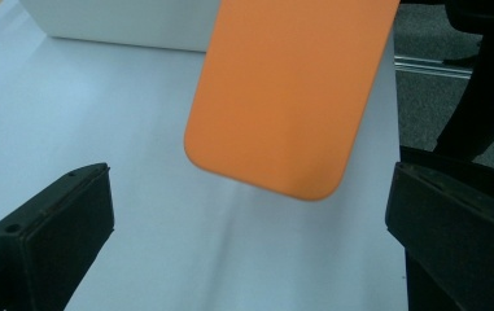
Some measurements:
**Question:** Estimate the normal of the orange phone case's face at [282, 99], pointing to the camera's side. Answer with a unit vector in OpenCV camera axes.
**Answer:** [-0.06, 0.05, -1.00]

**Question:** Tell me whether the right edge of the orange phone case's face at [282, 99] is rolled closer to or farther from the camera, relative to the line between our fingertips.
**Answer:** closer

